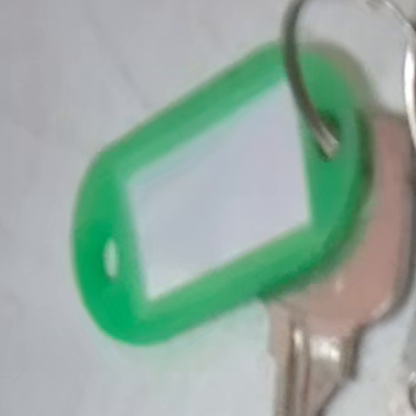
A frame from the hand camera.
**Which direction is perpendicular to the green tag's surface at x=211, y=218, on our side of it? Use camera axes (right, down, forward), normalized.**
x=-0.75, y=-0.23, z=-0.62

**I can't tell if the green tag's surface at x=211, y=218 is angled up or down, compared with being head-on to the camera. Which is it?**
Up

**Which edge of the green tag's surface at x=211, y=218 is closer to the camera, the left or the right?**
Right

